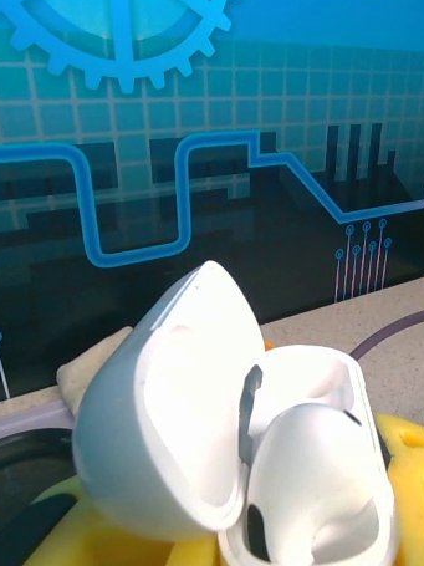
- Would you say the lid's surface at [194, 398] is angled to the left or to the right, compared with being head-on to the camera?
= To the right
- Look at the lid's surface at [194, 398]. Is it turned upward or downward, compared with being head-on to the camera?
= Upward
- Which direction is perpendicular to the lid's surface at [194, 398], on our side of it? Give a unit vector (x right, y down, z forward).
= [0.83, -0.46, -0.30]
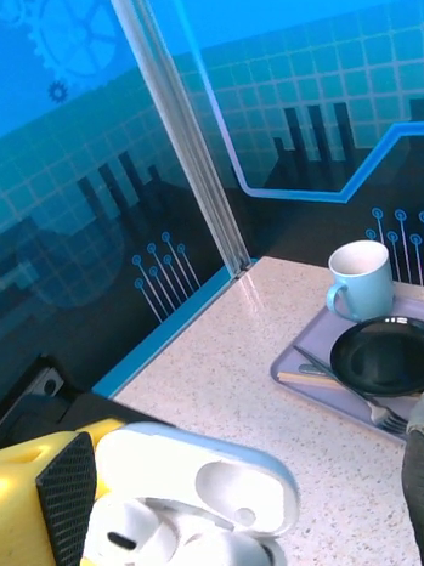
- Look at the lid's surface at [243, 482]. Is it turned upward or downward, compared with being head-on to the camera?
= Downward
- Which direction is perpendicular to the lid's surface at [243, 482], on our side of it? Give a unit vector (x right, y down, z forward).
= [-0.36, 0.15, -0.92]
